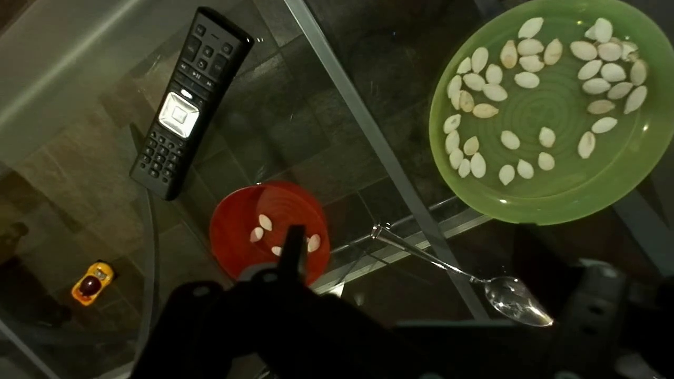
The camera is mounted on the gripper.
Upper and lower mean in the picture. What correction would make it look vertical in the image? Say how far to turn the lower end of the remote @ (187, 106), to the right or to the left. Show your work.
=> Ends: lower (150, 194); upper (225, 16)
Result: turn it to the right by 23 deg
